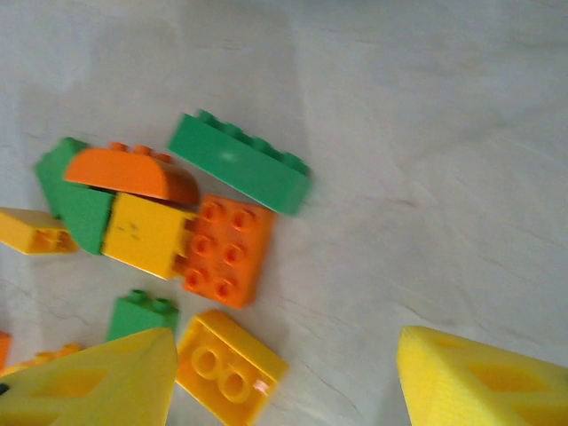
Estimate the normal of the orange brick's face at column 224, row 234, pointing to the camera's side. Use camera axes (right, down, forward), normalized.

(-0.27, -0.09, -0.96)

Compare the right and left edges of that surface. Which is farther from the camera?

left

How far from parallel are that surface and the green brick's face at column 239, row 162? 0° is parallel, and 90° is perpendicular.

2°

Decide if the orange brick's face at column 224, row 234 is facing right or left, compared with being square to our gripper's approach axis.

left

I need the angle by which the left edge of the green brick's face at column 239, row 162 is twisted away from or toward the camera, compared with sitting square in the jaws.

17° away

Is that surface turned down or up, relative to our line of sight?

up

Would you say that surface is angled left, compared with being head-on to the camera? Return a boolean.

true

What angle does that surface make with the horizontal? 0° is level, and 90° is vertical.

1°

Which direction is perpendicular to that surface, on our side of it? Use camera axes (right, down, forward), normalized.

(-0.30, -0.08, -0.95)

